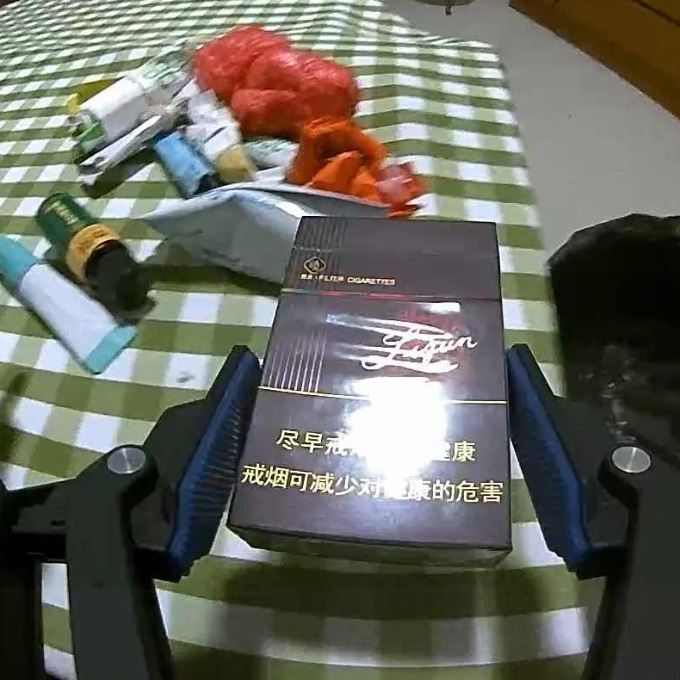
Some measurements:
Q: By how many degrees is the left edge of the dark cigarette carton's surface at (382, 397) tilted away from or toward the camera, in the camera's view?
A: Away from the camera by 3°
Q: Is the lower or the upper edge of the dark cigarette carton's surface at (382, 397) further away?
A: The upper edge
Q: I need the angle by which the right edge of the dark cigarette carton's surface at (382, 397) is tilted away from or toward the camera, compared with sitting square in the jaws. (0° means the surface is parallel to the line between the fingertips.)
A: Toward the camera by 3°
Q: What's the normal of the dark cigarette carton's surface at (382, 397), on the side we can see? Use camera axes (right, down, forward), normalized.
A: x=-0.10, y=-0.58, z=-0.81
